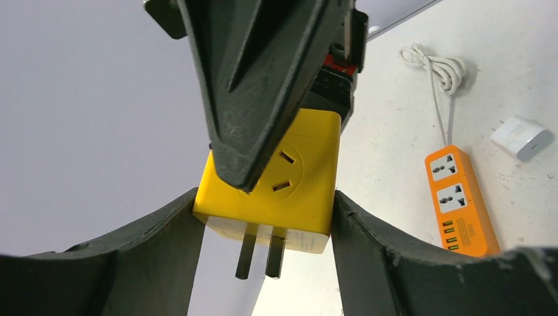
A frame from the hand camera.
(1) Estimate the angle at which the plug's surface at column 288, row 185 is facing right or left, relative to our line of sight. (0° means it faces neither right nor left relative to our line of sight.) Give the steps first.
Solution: Normal (right, down, forward): [-0.05, -0.39, -0.92]
Result: Left by 1°.
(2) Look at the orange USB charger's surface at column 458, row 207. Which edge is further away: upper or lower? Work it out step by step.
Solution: Normal (right, down, forward): [-0.81, -0.43, -0.40]
Result: Upper.
